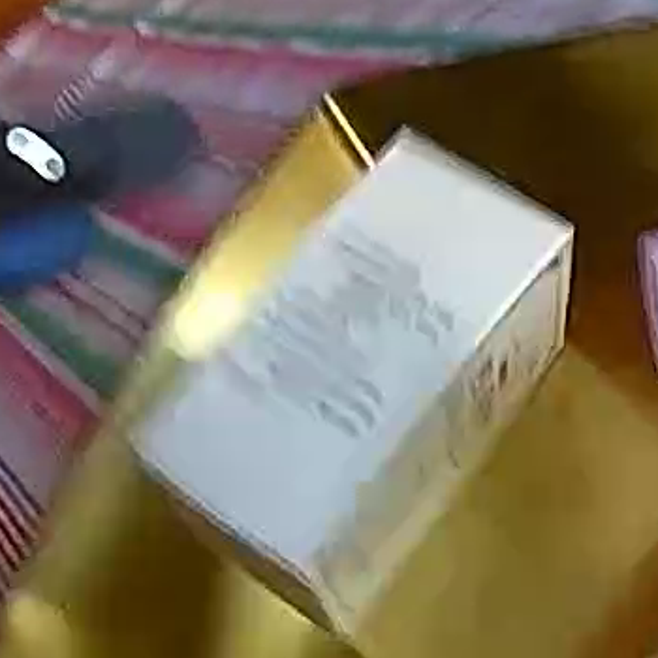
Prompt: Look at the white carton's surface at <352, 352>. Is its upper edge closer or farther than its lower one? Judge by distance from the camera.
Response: farther

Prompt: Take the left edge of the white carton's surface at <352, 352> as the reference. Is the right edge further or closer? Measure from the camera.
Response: closer

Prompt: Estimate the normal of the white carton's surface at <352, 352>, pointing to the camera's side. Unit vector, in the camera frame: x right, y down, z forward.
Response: x=-0.29, y=-0.47, z=-0.83

